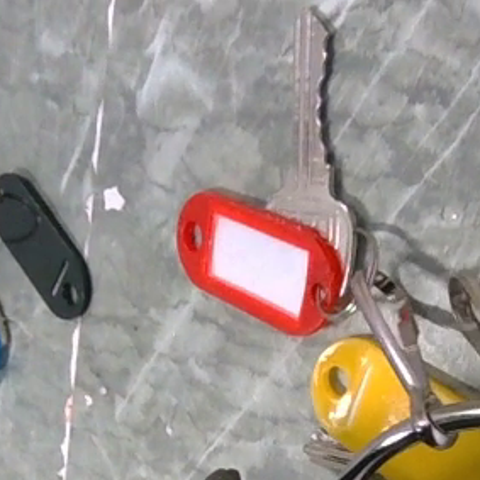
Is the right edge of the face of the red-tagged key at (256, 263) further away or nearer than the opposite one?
nearer

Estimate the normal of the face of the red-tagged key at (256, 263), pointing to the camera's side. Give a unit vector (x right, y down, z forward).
x=-0.73, y=0.05, z=-0.68

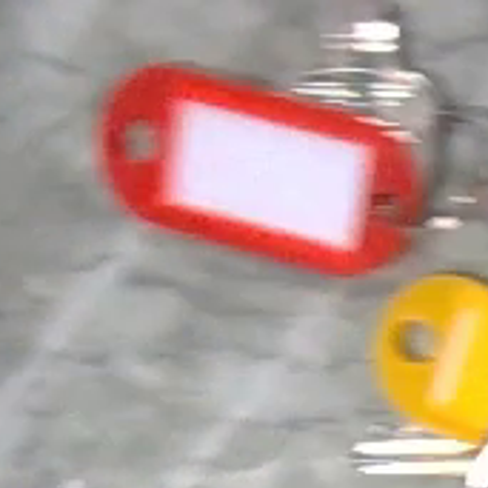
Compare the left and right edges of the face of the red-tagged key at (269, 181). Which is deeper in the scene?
left

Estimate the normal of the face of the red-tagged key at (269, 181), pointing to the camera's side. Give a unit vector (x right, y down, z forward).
x=-0.48, y=-0.04, z=-0.88

